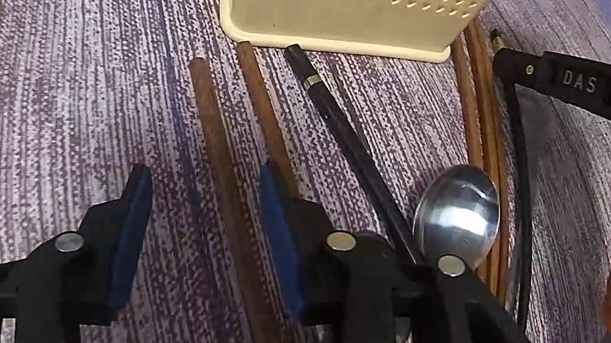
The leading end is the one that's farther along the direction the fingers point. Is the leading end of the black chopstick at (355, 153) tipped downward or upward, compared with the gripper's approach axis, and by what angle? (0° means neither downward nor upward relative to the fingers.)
upward by 42 degrees
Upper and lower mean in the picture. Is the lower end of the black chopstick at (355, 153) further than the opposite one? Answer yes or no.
no
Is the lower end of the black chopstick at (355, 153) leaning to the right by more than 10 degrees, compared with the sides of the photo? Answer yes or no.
yes
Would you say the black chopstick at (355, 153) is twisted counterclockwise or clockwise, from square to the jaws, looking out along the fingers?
counterclockwise
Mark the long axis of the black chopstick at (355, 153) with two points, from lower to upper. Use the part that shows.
(415, 262) and (288, 46)
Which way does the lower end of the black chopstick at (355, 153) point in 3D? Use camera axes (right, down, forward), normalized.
x=0.48, y=0.86, z=-0.16
